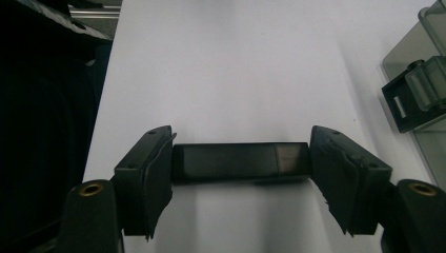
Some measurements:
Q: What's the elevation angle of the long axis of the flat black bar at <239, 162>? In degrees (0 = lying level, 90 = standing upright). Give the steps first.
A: Ends: right <309, 159>; left <171, 165>
Axis, left to right (right, down, forward): x=1.00, y=-0.03, z=0.05
Up: x=0.05, y=-0.43, z=-0.90
Result: 1°
